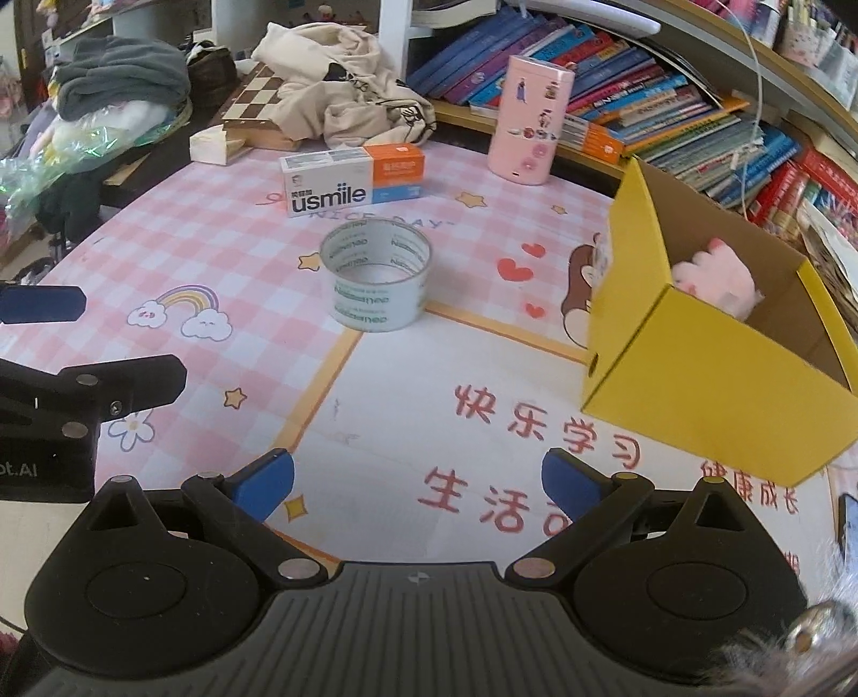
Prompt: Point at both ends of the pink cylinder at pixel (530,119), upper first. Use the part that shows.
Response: (544,57) and (514,181)

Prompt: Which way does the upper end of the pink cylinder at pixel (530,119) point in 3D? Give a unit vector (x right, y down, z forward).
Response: x=0.13, y=-0.66, z=-0.74

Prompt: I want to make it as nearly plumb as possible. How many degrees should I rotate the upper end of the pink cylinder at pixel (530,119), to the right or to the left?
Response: 0°

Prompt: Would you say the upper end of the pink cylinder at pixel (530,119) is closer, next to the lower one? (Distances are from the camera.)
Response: yes

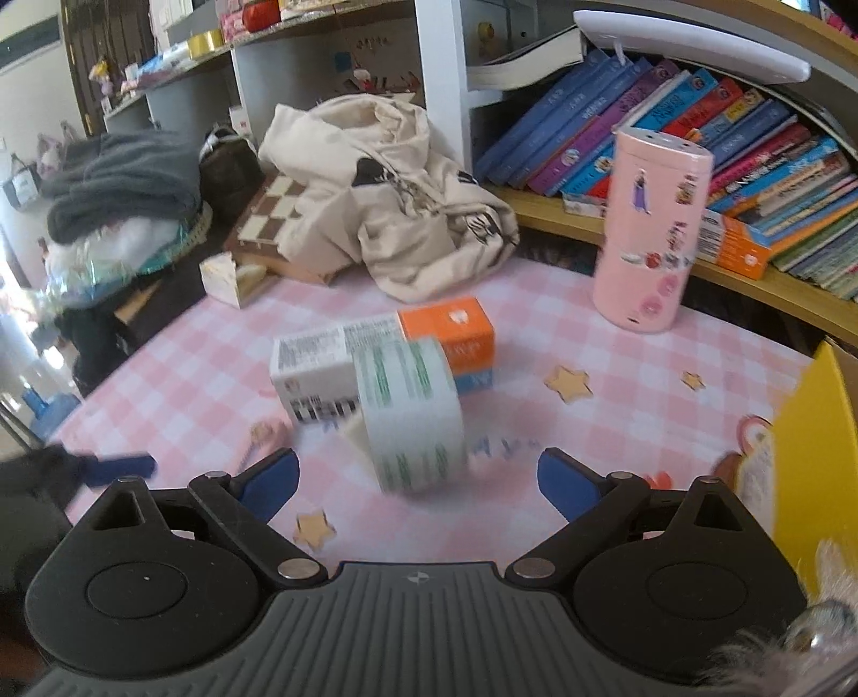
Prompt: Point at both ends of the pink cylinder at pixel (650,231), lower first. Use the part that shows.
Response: (625,328) and (666,134)

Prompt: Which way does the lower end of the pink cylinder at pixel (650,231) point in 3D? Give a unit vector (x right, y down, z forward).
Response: x=0.05, y=0.76, z=0.65

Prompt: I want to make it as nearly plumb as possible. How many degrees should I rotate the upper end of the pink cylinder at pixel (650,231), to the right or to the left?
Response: 0°

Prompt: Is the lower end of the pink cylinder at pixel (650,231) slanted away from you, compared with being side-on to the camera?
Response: yes

